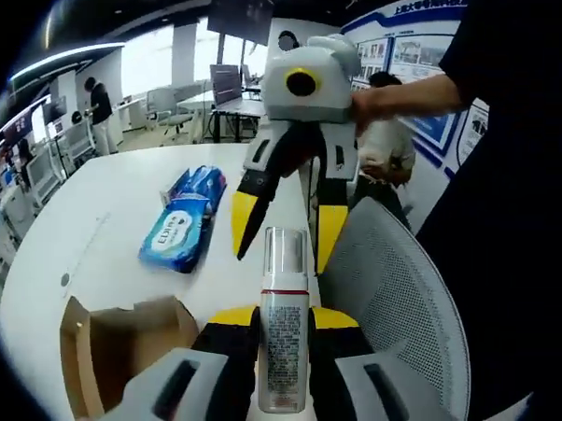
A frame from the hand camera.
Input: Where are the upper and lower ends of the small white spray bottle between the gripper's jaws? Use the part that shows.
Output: x=284, y=227 and x=282, y=413
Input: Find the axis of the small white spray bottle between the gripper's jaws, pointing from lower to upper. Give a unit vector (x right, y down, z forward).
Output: x=0.02, y=-0.83, z=0.56
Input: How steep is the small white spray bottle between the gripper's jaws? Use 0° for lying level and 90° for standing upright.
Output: 16 deg
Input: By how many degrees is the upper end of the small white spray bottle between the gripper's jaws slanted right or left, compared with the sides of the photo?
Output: right by 1 deg
